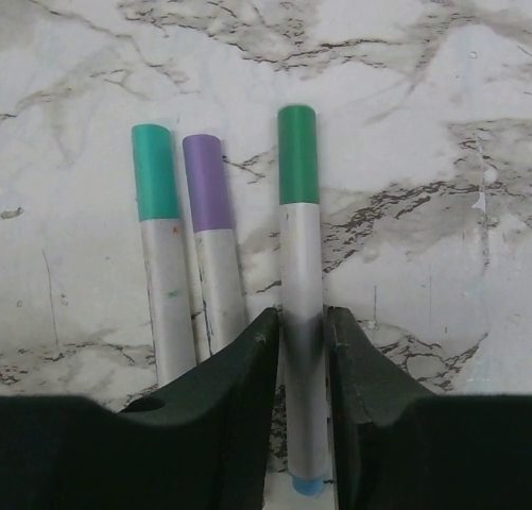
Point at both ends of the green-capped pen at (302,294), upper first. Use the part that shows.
(295,104) and (309,495)
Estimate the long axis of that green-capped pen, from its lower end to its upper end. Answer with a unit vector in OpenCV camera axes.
[-0.04, -1.00, -0.03]
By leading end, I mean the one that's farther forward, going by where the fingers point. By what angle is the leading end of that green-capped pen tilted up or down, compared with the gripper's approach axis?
42 degrees up
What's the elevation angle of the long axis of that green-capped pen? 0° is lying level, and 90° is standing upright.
2 degrees
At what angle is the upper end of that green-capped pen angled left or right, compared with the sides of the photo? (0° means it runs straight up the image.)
2 degrees left
